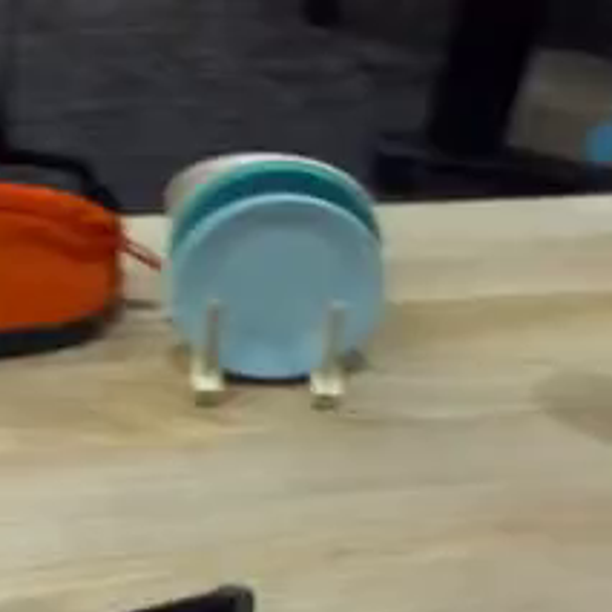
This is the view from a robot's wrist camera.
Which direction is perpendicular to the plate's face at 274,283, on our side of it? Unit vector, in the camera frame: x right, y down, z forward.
[0.10, 0.60, -0.80]
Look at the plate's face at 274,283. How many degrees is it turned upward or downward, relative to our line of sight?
36 deg downward
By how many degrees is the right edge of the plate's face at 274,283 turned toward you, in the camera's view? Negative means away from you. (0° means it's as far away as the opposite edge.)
-6
